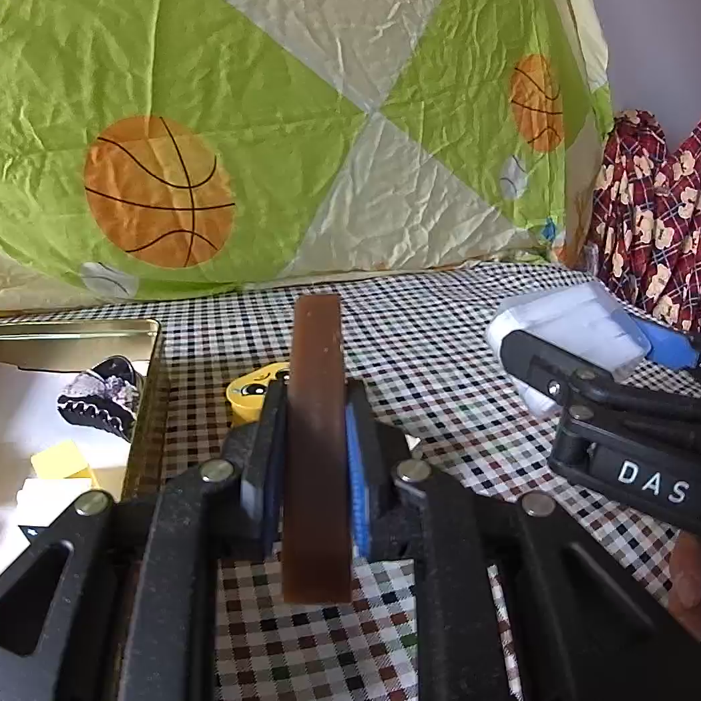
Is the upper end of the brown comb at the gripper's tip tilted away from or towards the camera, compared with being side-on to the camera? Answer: away from the camera
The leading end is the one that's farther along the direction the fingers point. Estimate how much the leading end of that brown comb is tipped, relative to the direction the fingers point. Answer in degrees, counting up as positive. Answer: 28
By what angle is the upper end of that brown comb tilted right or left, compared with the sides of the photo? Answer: 0 deg
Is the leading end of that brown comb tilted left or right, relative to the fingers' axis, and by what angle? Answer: 0 deg
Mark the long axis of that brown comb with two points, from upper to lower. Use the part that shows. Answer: (316, 294) and (318, 603)
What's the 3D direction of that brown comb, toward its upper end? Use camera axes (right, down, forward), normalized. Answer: (-0.06, -0.79, 0.61)
